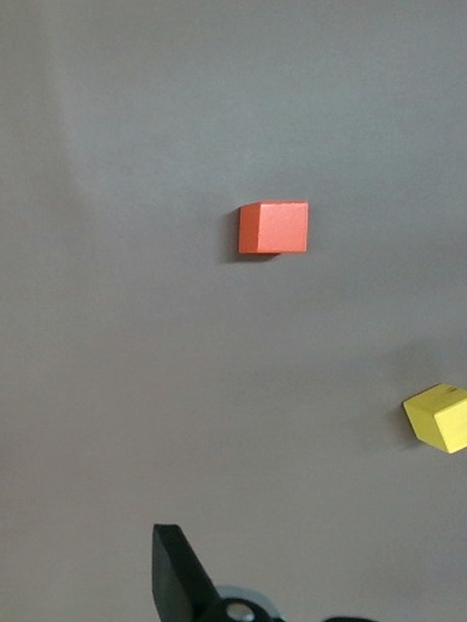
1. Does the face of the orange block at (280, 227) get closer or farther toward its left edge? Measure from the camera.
closer
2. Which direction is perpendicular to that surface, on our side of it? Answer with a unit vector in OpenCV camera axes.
(0.35, 0.09, -0.93)
